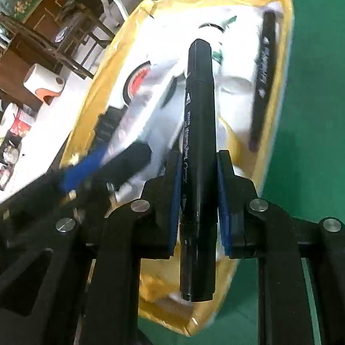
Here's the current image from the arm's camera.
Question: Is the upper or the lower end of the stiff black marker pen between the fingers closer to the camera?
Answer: lower

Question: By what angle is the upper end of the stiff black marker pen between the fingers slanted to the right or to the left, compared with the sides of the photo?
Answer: 1 degree right

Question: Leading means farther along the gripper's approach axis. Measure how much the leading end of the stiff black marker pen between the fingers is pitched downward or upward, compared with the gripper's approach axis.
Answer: 37 degrees up

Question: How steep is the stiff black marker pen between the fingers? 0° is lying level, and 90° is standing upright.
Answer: 4 degrees

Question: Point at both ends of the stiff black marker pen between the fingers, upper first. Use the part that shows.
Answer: (200, 39) and (198, 303)

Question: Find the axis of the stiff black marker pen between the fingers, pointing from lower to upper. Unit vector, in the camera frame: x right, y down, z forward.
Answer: (0.06, -0.93, 0.35)

